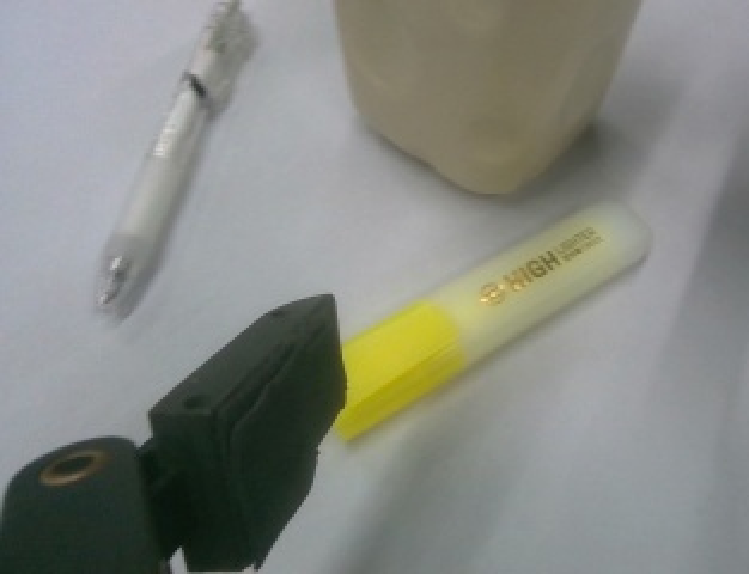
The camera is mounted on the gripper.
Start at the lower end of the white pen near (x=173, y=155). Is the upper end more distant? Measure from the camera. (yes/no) Yes.
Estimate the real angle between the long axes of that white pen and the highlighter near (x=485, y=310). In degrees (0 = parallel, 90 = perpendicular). 53°.
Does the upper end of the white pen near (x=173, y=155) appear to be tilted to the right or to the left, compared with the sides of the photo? To the right.
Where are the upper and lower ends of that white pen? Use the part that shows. (x=239, y=1) and (x=107, y=310)
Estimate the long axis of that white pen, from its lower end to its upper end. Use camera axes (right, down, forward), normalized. (0.12, -0.87, 0.48)
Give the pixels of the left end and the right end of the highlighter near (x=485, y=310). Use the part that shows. (x=323, y=407) and (x=640, y=216)
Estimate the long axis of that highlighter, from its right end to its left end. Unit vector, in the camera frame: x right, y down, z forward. (-0.86, 0.47, -0.19)
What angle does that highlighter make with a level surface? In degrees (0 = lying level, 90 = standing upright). 0°.
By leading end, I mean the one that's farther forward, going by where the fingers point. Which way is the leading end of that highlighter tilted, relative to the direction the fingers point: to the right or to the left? To the right.
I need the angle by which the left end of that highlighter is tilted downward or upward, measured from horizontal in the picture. 31° downward.
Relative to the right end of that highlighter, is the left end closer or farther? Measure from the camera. Closer.
